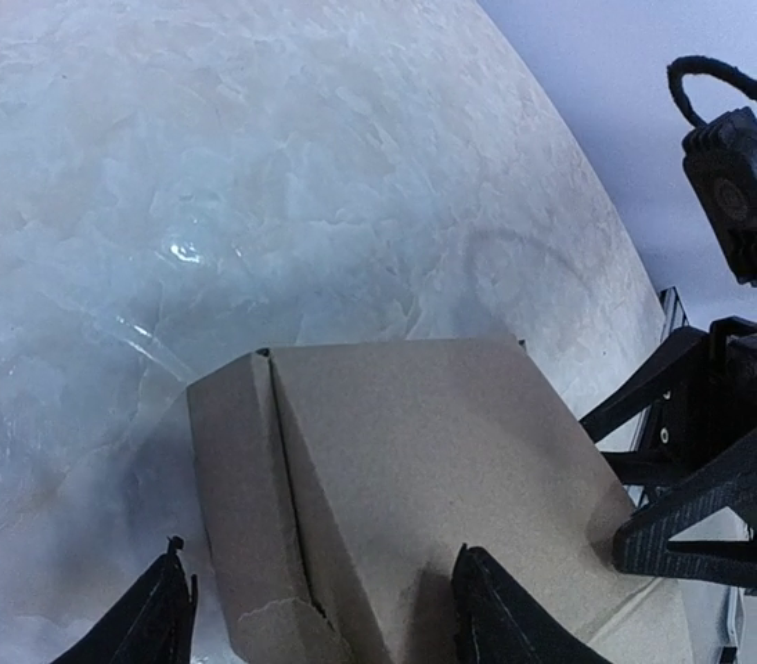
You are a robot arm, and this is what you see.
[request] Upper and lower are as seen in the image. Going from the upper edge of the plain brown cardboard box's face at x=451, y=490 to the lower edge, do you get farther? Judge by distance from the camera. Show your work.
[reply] Normal (right, down, forward): (0.43, -0.72, -0.54)
Result: nope
